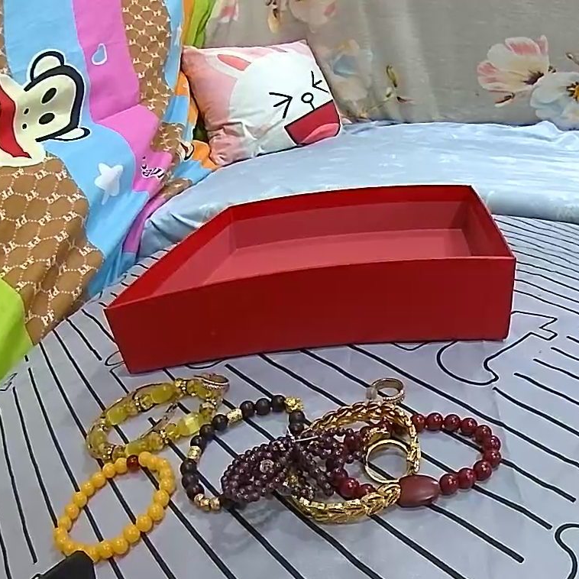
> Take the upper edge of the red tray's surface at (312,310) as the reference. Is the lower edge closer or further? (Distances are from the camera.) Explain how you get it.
Normal (right, down, forward): [-0.20, 0.43, -0.88]
Result: Further
